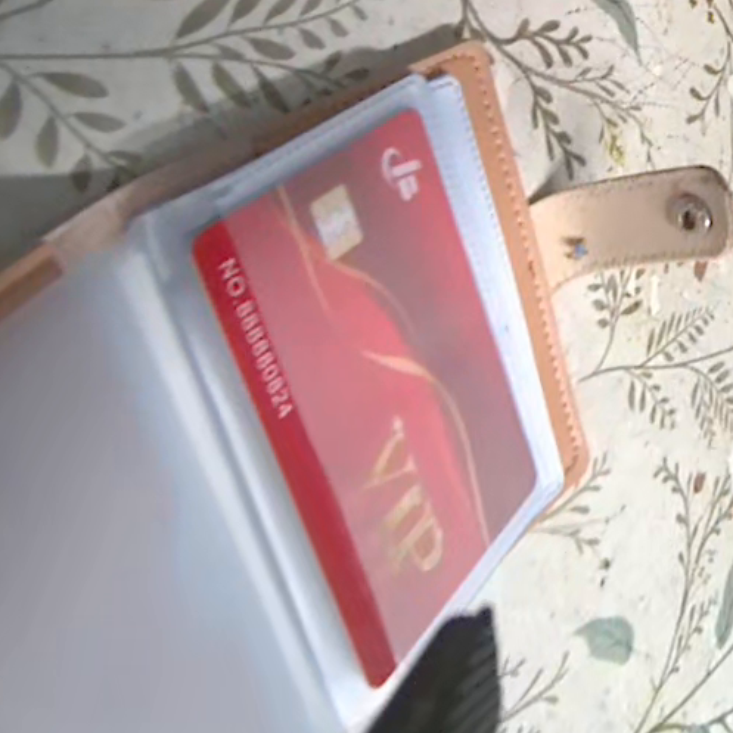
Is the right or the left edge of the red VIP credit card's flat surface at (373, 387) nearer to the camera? Left
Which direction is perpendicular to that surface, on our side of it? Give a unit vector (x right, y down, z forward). [0.67, 0.08, -0.73]
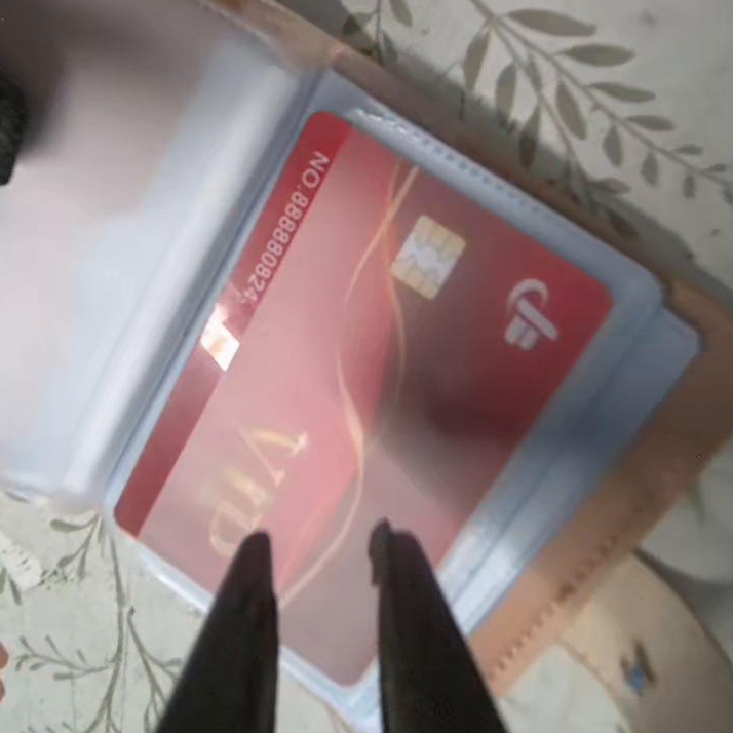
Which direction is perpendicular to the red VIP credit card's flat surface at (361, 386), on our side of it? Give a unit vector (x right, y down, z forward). [-0.18, 0.38, -0.91]
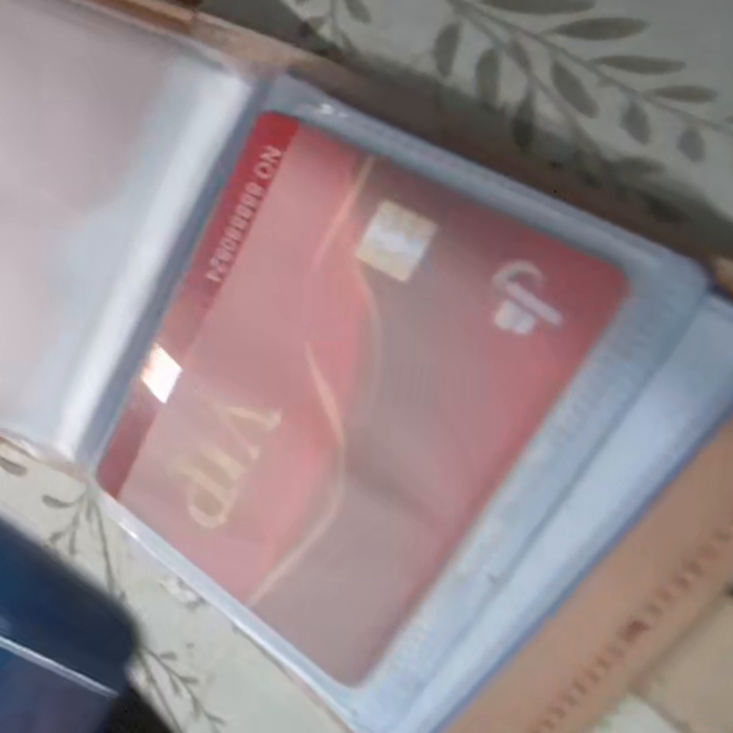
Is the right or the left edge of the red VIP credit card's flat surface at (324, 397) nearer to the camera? Right
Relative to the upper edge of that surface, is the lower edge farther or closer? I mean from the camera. Farther
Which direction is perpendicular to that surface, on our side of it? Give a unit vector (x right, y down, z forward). [-0.27, 0.27, -0.92]
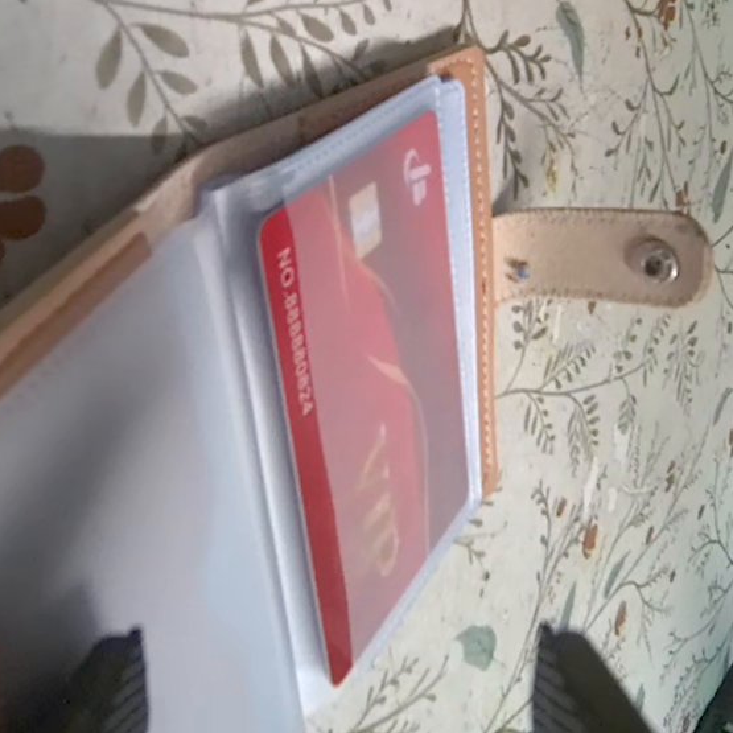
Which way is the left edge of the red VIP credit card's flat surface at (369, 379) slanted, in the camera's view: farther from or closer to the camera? Closer
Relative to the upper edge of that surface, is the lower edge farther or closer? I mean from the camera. Farther
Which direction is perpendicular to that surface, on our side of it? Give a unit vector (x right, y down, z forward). [0.83, 0.20, -0.52]
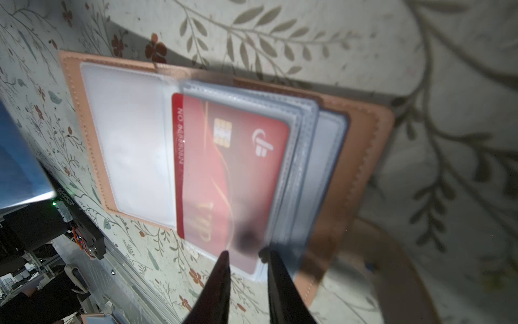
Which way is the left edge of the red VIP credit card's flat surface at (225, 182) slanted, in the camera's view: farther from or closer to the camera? Farther
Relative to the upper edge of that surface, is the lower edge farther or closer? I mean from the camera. Farther
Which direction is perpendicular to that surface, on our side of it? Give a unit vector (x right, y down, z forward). [-0.33, 0.38, -0.86]
